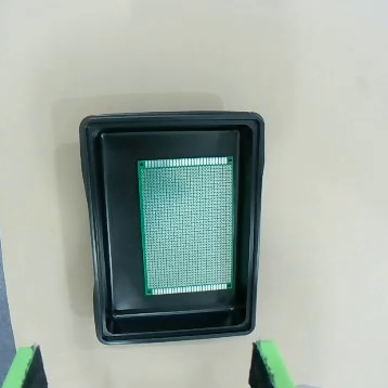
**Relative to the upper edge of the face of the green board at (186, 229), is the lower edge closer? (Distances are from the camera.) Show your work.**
Normal (right, down, forward): [0.17, 0.19, -0.97]
Result: No.

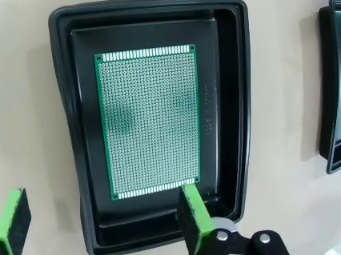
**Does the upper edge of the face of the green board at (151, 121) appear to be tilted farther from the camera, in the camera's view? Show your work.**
Normal (right, down, forward): [0.35, 0.28, -0.89]
Result: No.

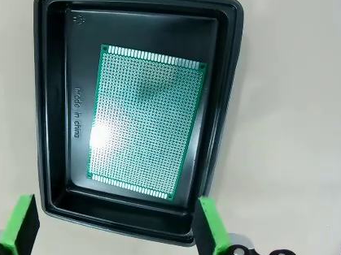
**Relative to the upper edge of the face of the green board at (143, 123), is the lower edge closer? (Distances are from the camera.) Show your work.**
Normal (right, down, forward): [-0.09, 0.34, -0.93]
Result: No.

